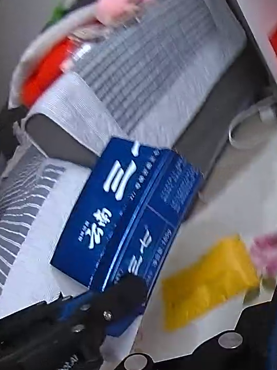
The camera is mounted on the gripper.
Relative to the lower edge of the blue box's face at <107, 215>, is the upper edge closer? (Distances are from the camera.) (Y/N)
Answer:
N
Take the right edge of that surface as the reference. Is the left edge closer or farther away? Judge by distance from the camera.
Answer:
Farther away
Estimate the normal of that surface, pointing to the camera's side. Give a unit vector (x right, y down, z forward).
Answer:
x=-0.36, y=-0.45, z=-0.82
